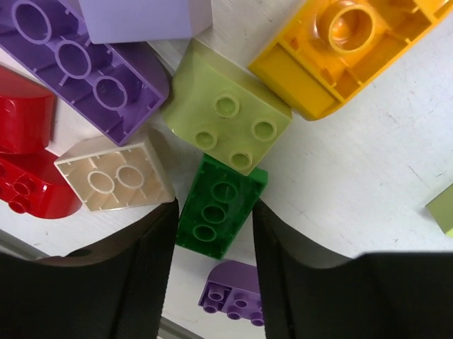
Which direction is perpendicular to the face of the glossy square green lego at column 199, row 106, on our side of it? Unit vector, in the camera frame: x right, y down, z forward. x=-0.18, y=0.46, z=-0.87
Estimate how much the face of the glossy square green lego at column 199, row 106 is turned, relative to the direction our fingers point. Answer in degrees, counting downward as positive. -22
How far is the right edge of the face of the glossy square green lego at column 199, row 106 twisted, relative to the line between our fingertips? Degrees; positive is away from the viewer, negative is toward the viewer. -10
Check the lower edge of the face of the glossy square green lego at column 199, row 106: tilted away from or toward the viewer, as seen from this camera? Away from the viewer.
